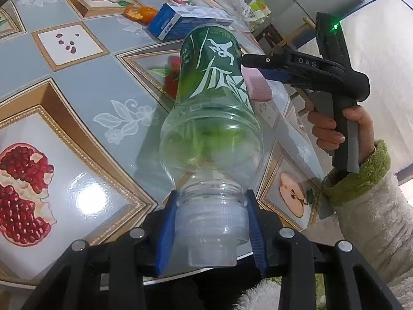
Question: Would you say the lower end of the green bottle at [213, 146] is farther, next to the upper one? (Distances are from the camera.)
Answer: No

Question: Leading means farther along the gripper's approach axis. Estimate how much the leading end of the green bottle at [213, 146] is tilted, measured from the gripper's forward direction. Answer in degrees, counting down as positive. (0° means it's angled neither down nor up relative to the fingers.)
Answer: -48

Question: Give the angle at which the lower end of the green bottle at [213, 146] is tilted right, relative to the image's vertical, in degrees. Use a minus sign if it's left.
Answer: 1

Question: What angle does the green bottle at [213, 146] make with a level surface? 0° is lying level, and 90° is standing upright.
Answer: 6 deg

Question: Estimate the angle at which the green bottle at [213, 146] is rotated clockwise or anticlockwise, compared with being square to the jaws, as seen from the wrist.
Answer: Anticlockwise by 2 deg

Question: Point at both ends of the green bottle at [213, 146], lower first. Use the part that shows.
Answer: [216, 267] and [210, 24]

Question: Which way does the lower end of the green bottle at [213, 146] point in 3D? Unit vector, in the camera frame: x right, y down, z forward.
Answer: [0.01, 0.91, -0.41]

